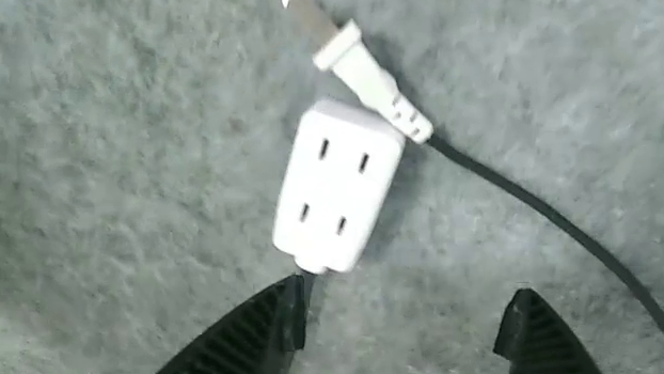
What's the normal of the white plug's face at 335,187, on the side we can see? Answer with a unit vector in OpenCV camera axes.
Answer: x=-0.22, y=0.37, z=-0.90
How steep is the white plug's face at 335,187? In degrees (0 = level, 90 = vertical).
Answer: 2°
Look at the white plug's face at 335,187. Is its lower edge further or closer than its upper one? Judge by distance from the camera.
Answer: further
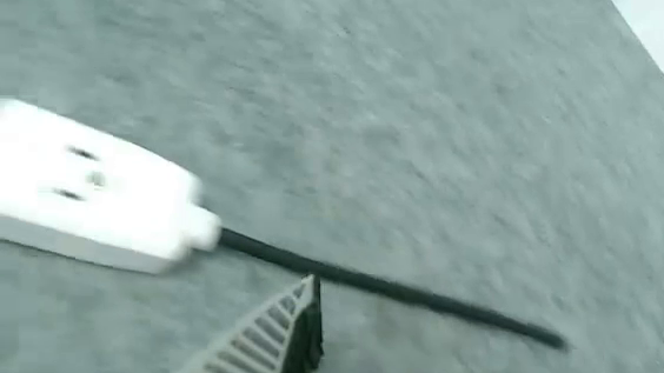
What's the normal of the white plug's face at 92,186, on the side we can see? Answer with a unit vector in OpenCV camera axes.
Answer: x=0.48, y=-0.41, z=-0.78
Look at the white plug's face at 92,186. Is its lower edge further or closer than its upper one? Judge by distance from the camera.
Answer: closer
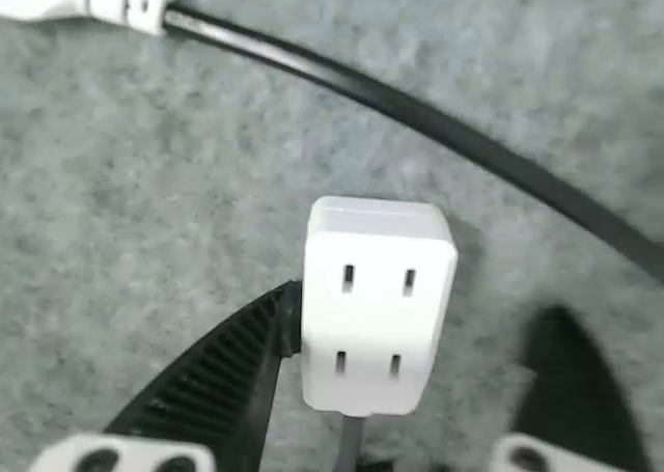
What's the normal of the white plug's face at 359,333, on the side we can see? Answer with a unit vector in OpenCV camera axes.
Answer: x=0.07, y=0.47, z=-0.88
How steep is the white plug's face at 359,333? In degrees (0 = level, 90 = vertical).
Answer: 14°
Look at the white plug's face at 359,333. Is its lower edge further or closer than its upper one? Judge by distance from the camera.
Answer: further
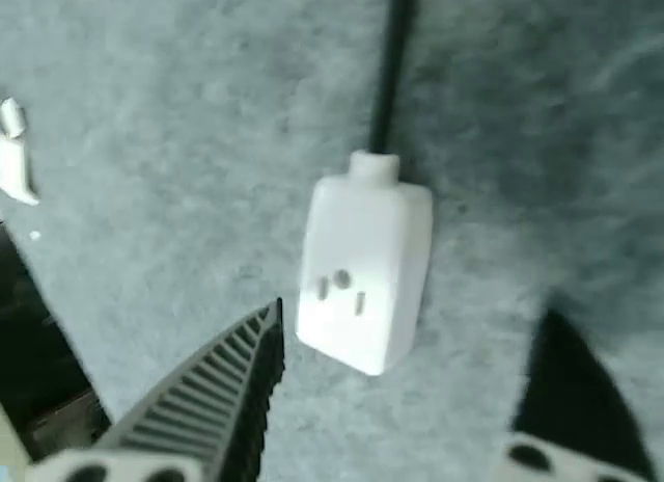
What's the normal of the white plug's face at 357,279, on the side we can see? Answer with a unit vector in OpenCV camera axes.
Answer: x=-0.57, y=0.22, z=-0.79
